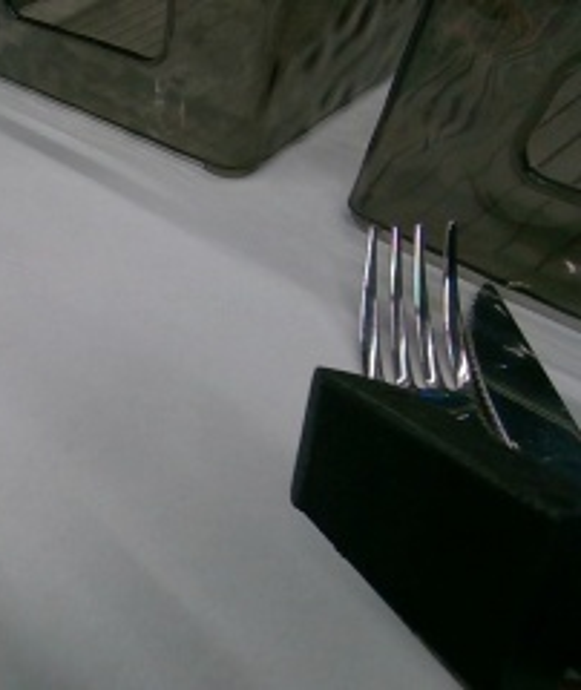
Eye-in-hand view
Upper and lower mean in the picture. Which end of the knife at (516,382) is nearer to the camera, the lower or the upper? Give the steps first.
Ends: lower (567,483); upper (470,290)
Axis, upper to lower (right, down, forward): x=0.14, y=0.75, z=-0.65
Result: the lower end
